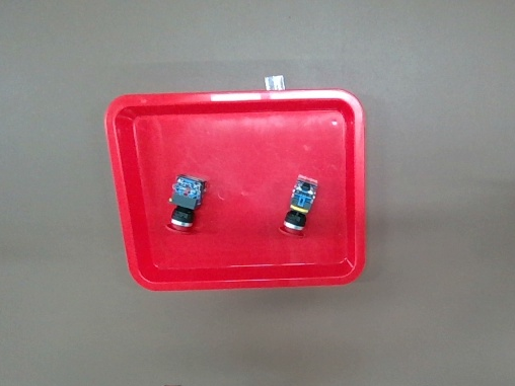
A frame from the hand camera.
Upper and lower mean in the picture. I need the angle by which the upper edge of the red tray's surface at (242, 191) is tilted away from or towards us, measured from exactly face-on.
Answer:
Towards us by 7°.
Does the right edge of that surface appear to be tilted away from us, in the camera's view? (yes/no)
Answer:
No.
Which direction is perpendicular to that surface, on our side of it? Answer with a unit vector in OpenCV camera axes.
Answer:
(-0.13, 0.13, -0.98)
